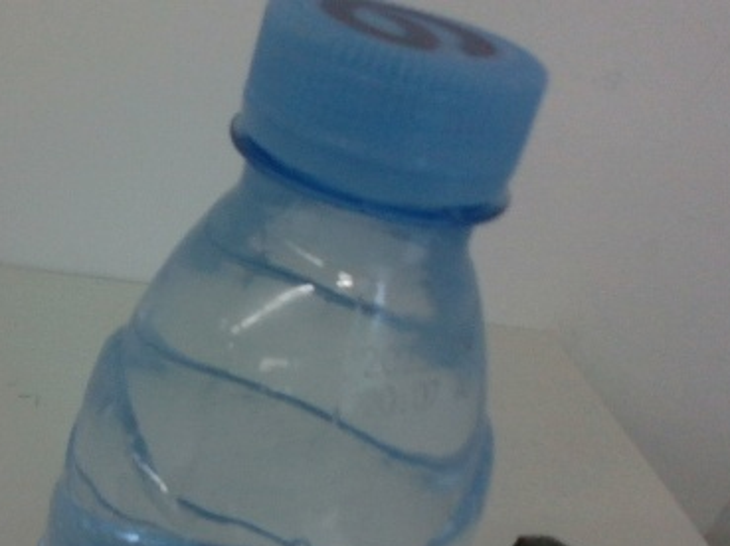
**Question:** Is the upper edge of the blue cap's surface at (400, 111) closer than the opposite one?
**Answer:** Yes.

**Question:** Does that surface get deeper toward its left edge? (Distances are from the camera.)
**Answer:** No.

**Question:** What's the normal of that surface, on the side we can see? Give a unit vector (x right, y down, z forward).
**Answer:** x=0.24, y=0.49, z=-0.84

